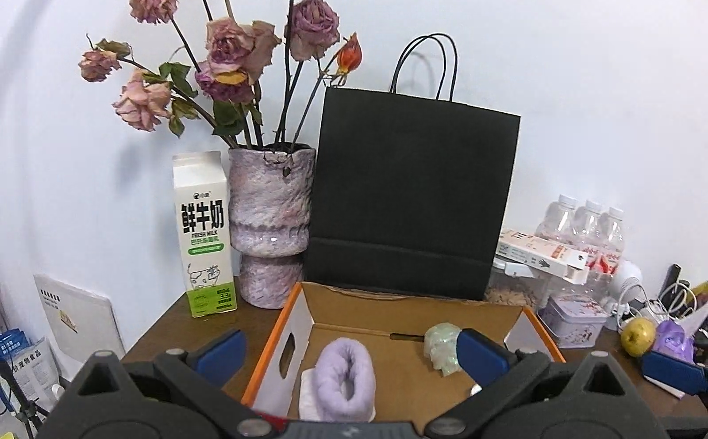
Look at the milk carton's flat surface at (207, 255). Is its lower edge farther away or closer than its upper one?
farther away
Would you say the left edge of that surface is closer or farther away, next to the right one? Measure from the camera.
closer
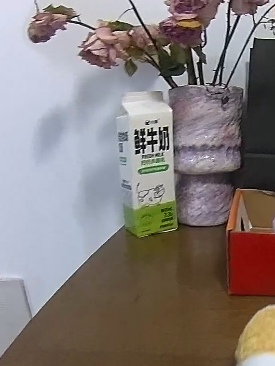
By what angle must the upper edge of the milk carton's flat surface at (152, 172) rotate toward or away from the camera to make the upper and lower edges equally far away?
turn it 6 degrees away from the camera
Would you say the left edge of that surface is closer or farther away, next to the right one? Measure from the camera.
closer
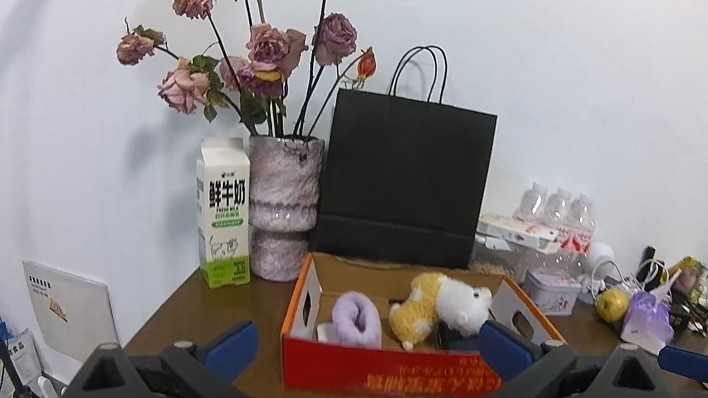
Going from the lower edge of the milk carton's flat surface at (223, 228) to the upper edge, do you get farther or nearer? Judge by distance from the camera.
nearer
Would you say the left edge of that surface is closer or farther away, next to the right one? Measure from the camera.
closer
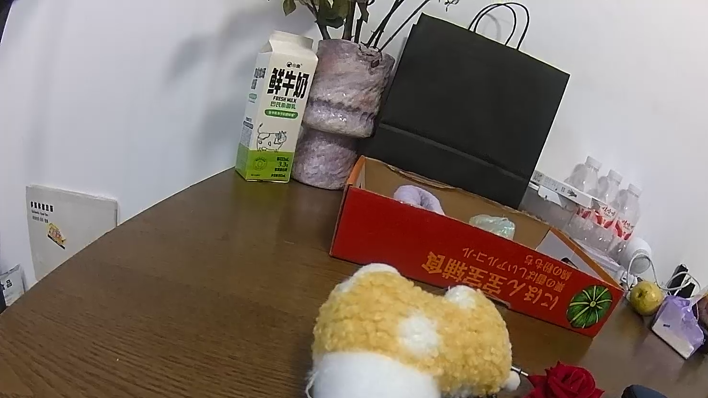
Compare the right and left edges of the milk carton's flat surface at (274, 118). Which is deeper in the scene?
the right edge
